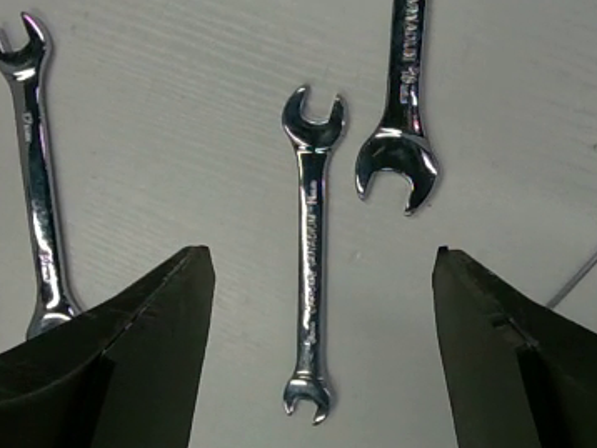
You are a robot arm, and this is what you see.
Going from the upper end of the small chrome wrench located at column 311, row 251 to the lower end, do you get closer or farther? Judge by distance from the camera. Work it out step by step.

Ends: lower column 309, row 423; upper column 314, row 87
Axis, upper to lower (right, down, forward): x=-0.01, y=0.97, z=0.23
Result: farther

